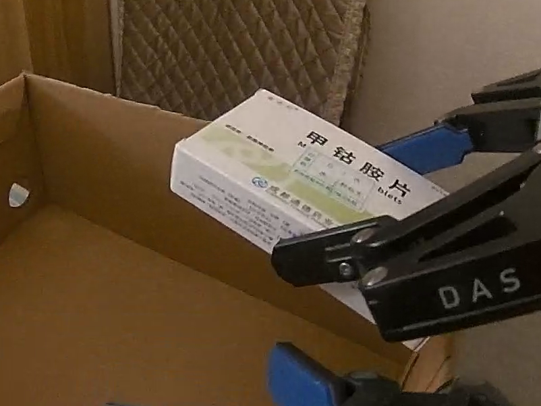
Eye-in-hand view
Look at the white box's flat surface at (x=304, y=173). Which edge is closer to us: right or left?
left
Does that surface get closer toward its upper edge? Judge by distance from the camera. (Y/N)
N
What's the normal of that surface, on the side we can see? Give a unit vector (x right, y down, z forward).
[0.24, -0.70, -0.67]
